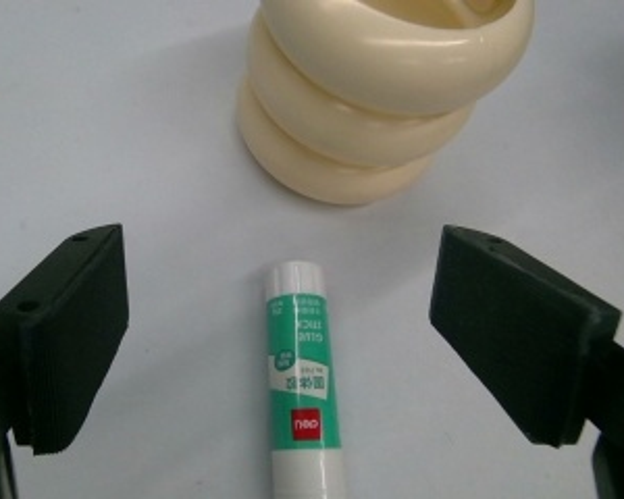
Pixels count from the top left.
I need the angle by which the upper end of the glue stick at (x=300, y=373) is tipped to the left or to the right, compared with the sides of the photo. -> 4 deg to the left
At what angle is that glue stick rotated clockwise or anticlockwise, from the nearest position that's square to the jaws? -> 2 deg anticlockwise
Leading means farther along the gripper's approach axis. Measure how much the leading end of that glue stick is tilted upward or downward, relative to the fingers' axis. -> 51 deg upward
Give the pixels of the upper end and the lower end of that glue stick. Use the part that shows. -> (x=293, y=262) and (x=308, y=498)
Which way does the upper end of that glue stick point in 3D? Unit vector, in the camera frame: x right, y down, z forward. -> (-0.08, -0.93, 0.36)
